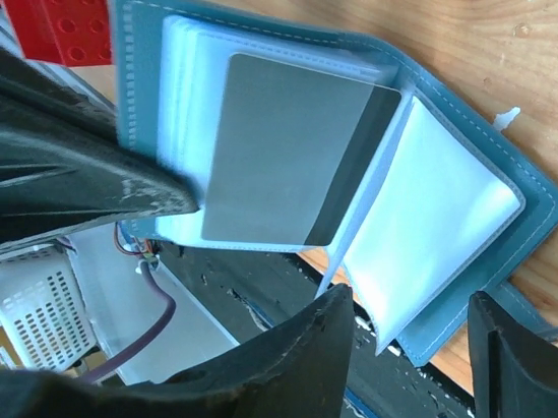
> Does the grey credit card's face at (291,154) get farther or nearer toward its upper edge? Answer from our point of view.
nearer
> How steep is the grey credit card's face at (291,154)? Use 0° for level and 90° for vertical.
61 degrees
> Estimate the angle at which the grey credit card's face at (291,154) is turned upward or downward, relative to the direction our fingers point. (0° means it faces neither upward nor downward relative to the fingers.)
4 degrees downward
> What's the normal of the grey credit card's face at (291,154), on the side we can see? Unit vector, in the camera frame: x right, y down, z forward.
x=0.10, y=0.73, z=-0.68
